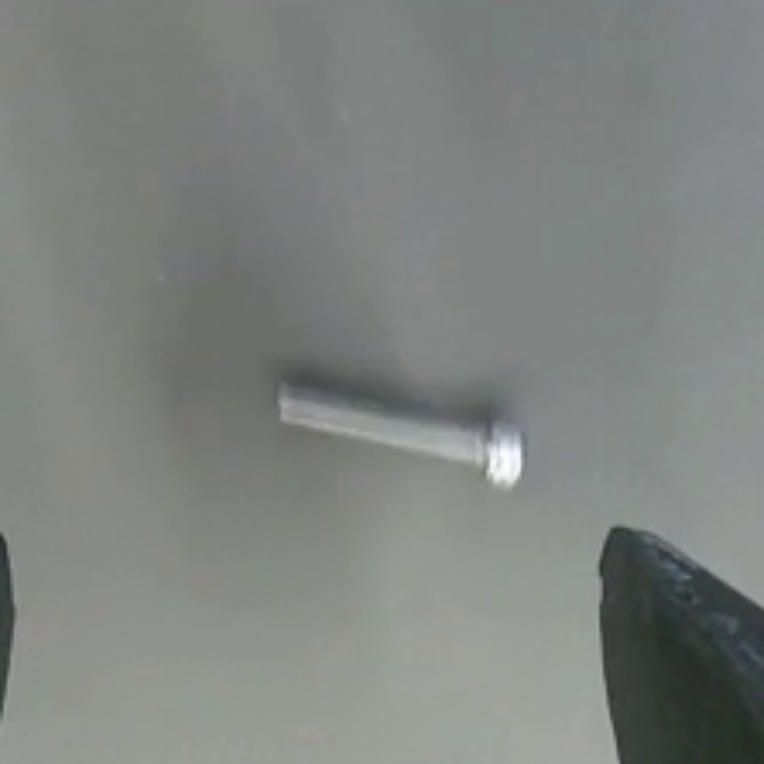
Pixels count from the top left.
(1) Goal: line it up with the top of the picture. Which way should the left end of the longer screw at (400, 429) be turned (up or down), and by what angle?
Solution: turn it down by 12 deg
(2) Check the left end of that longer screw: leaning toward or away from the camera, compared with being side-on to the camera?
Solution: toward
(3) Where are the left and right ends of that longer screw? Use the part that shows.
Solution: (276, 401) and (525, 456)
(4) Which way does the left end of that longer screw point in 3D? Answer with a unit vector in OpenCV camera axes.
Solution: x=-0.96, y=-0.21, z=-0.18
